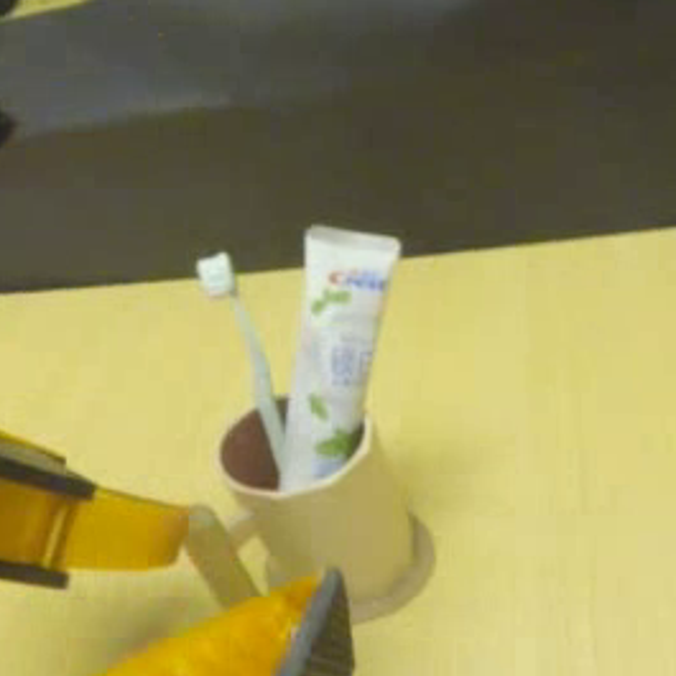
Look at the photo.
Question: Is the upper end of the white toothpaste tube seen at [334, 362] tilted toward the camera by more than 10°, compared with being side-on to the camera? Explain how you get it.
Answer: Ends: upper [356, 231]; lower [317, 492]
Axis, lower to upper (right, down, forward): [0.13, -0.93, -0.34]
Result: yes

